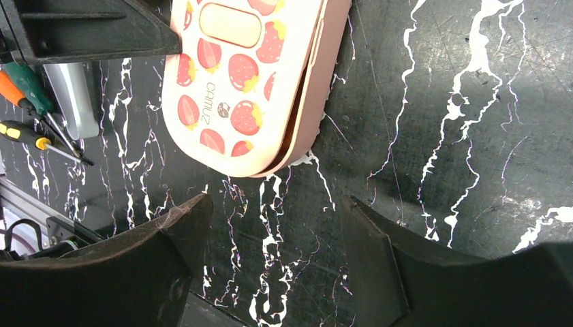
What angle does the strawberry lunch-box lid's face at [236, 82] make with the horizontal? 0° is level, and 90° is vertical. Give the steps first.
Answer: Normal (right, down, forward): x=-0.43, y=0.23, z=-0.87
Up: x=-0.49, y=0.21, z=-0.85
Result: 4°.
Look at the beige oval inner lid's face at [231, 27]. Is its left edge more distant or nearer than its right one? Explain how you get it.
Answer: Normal (right, down, forward): x=-0.43, y=0.24, z=-0.87
Result: More distant.
